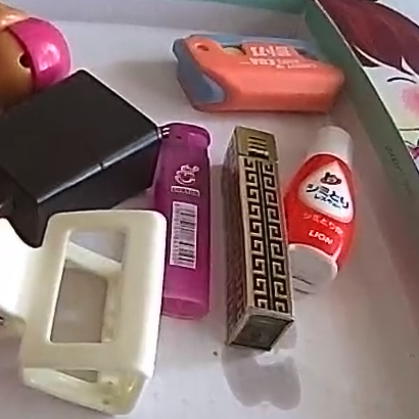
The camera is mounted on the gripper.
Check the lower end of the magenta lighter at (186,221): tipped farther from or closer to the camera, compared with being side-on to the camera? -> Closer
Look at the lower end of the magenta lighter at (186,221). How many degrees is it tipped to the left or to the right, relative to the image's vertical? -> Right by 2°
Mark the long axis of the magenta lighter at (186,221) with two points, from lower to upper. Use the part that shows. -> (189,319) and (180,123)
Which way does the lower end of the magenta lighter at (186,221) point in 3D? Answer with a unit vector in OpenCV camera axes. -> (0.05, 0.76, -0.65)
